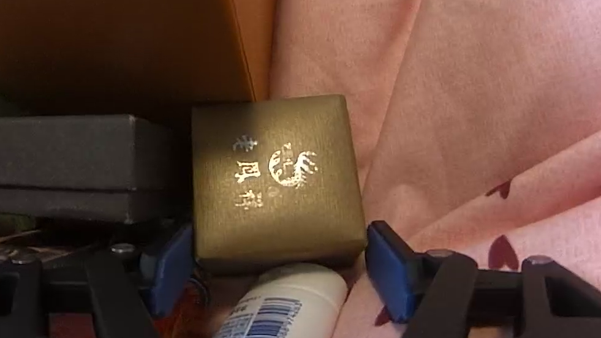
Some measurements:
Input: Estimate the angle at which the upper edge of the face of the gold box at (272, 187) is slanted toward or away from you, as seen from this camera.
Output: away by 16°
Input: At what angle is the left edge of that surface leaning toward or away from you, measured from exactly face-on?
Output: 0°
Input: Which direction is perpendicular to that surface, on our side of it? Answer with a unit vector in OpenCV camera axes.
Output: [0.05, -0.32, -0.95]
